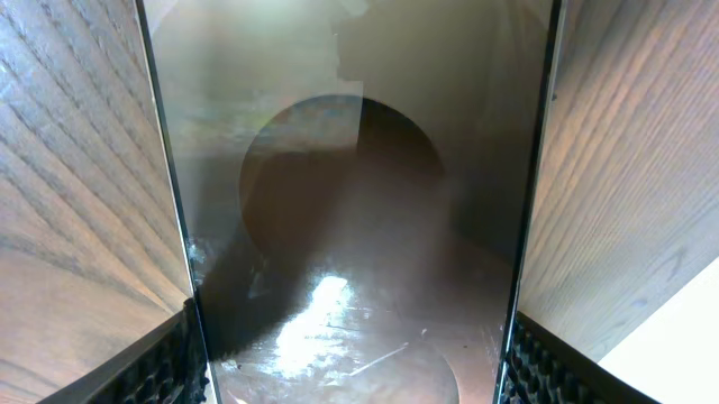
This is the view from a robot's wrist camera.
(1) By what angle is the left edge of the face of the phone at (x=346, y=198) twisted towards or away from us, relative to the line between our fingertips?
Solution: away by 3°
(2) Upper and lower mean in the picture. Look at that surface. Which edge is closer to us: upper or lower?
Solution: upper
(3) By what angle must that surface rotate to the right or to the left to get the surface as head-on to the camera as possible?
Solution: turn it right by 5°
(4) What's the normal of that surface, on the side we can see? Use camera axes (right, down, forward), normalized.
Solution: [-0.06, 0.32, -0.95]
